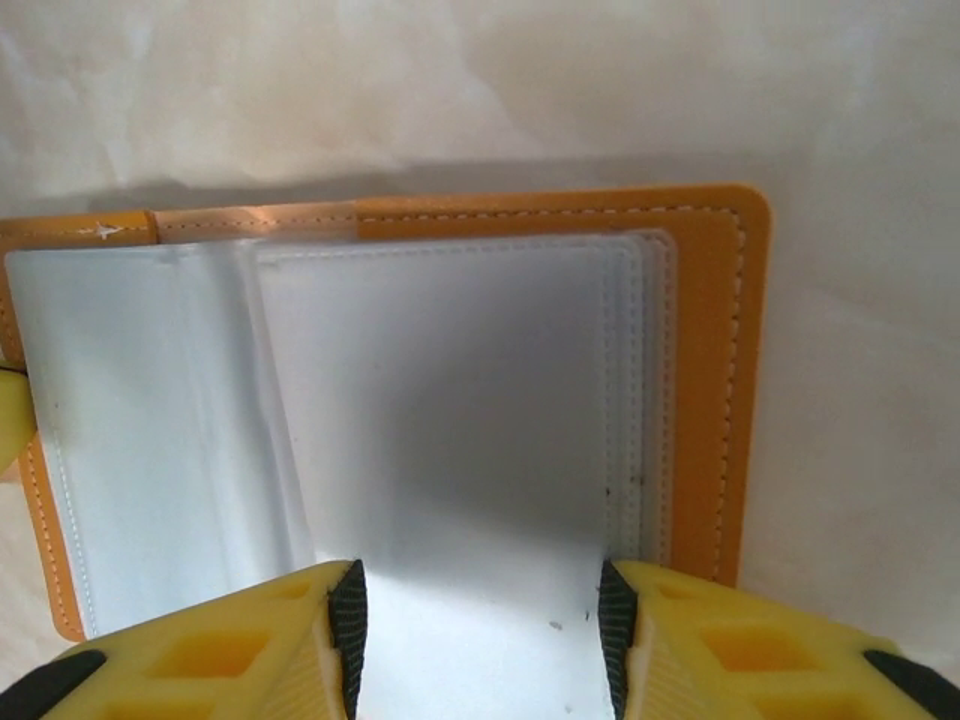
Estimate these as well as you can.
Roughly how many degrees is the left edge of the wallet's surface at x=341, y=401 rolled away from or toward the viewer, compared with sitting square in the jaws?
away from the viewer by 19 degrees
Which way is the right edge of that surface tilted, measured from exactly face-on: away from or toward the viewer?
toward the viewer
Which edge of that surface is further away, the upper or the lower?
the lower edge
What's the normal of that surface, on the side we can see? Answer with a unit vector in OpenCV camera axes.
[-0.32, 0.25, -0.91]
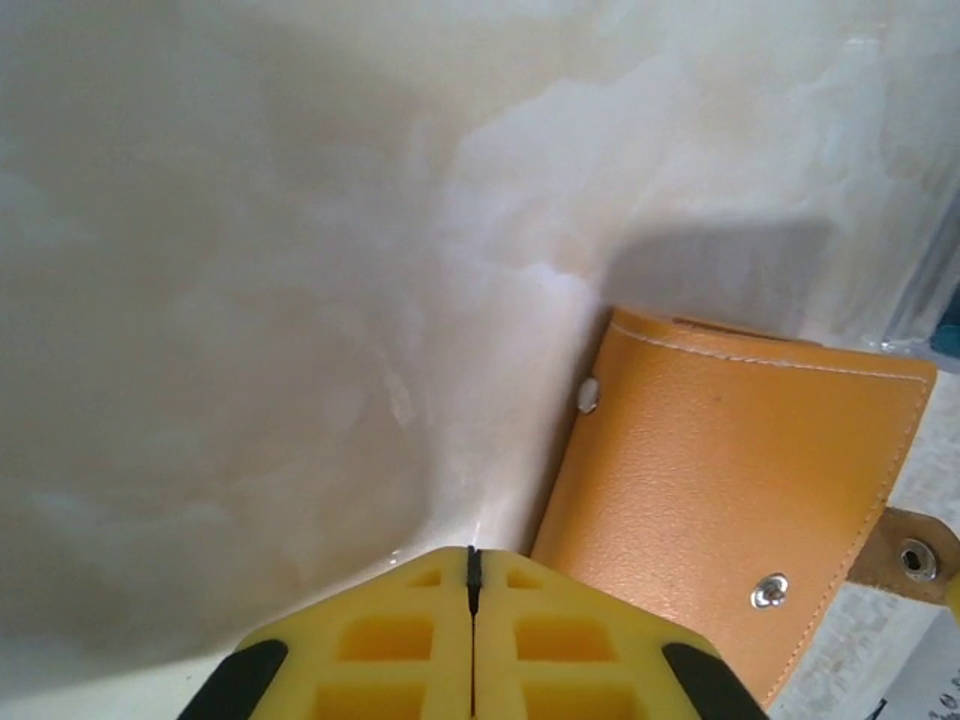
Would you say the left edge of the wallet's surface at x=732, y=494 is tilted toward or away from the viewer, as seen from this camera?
toward the viewer
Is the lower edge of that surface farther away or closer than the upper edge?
farther away
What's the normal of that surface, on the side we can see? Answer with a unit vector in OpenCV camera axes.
[0.33, 0.36, -0.87]
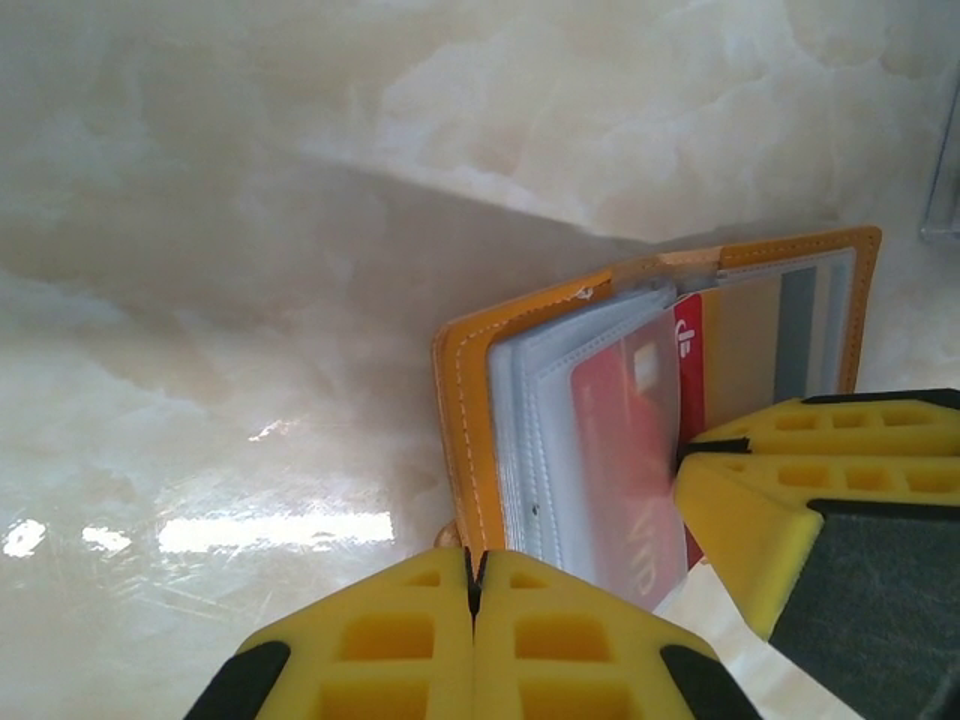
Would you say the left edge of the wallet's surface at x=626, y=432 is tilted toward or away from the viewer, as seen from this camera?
toward the viewer
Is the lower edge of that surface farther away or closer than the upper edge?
farther away
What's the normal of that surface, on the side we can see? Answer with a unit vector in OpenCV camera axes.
[0.60, 0.16, -0.78]
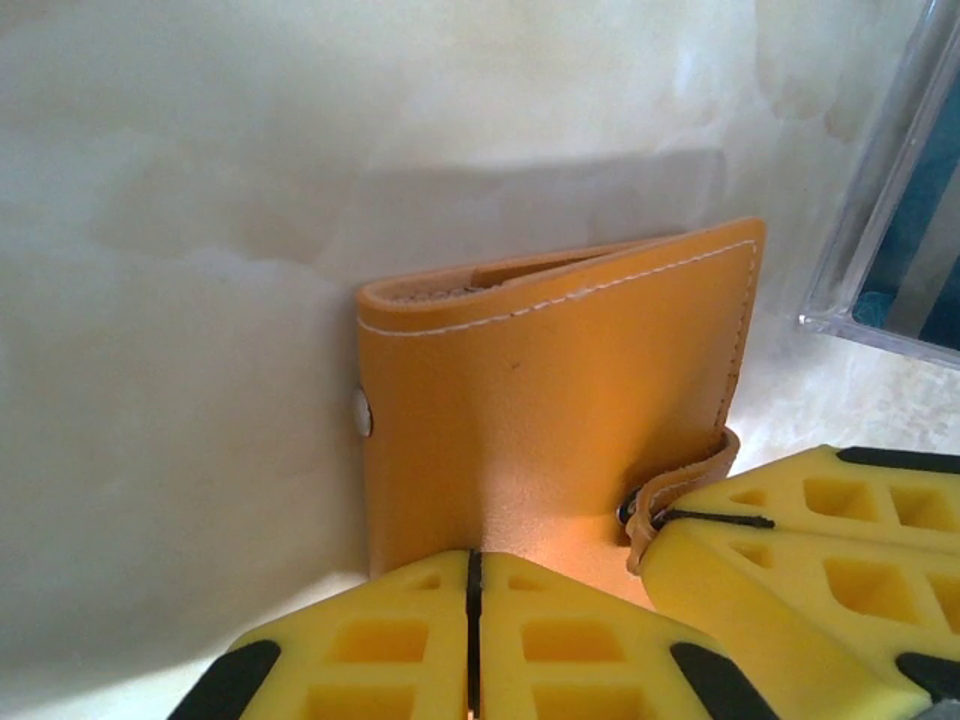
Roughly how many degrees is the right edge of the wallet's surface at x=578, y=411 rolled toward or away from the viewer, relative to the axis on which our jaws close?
away from the viewer by 34 degrees
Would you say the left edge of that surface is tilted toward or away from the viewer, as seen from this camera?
toward the viewer
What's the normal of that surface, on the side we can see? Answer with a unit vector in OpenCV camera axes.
[0.56, 0.39, -0.73]
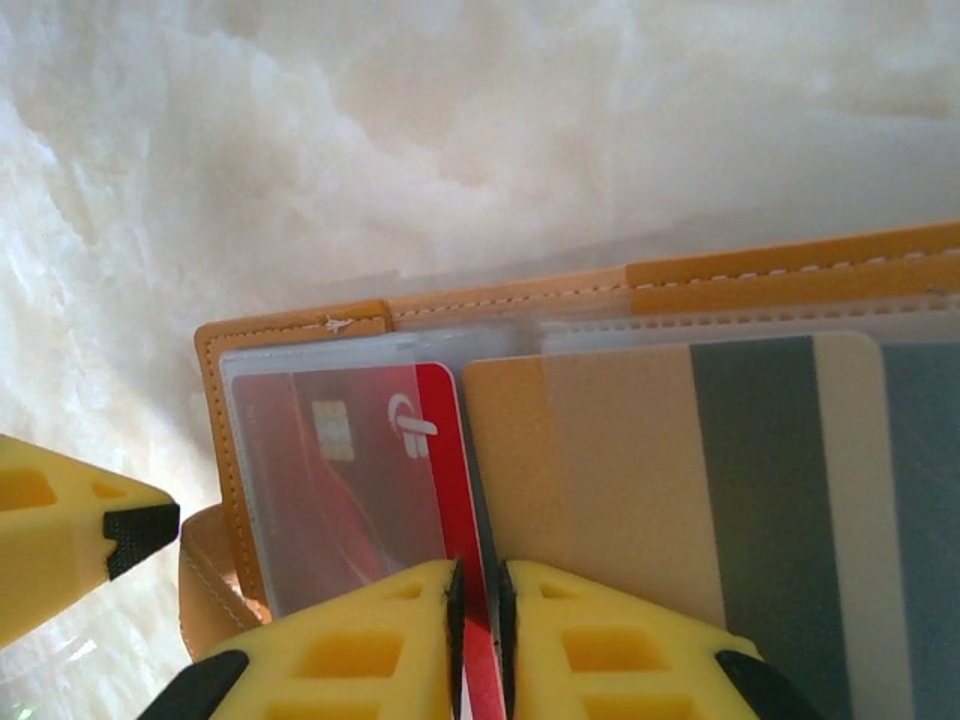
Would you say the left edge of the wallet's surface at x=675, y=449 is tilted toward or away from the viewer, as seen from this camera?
away from the viewer
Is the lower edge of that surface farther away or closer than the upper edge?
farther away
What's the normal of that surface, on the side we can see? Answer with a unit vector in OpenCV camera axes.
[-0.57, 0.18, -0.80]
